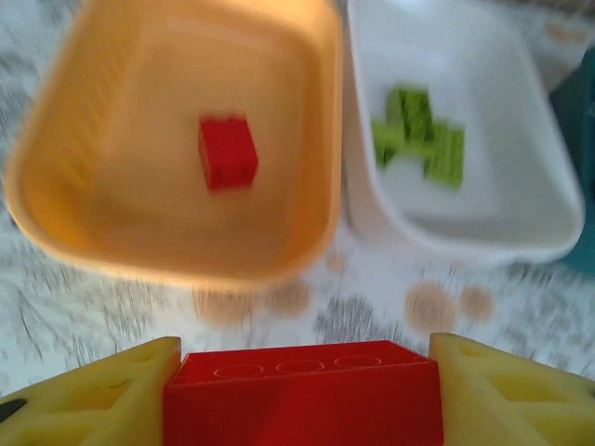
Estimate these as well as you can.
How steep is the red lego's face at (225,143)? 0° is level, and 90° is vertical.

1°.

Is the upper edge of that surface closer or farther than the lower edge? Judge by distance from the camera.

Farther.

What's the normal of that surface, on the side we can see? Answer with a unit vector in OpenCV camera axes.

(0.22, -0.36, -0.91)

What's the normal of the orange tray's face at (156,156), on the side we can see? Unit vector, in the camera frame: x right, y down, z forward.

(0.22, -0.37, -0.90)

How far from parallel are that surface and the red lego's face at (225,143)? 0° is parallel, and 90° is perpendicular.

1°.

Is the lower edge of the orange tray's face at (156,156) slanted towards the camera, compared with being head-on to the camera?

Yes.

